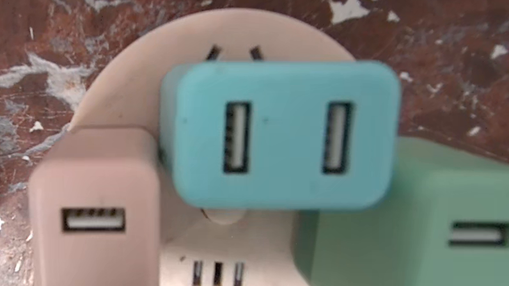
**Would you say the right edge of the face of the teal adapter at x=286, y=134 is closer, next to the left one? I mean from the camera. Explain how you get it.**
Normal (right, down, forward): (0.27, 0.14, -0.95)
Result: No

